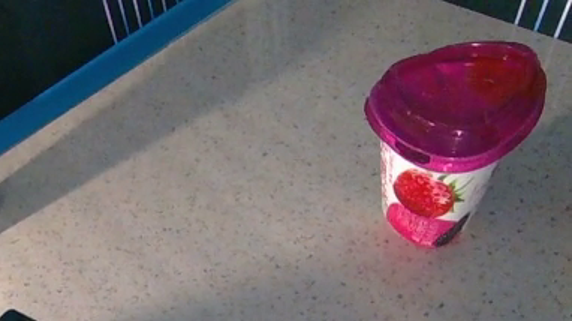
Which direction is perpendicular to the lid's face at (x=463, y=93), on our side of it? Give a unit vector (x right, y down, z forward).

[-0.14, -0.69, -0.71]

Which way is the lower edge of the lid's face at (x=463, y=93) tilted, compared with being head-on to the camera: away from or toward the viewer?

toward

